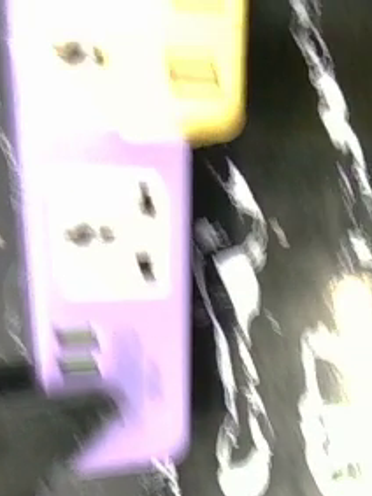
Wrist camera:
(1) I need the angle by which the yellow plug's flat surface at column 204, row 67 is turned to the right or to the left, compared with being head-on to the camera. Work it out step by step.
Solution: Normal (right, down, forward): x=0.20, y=0.05, z=-0.98
Result: right by 13 deg
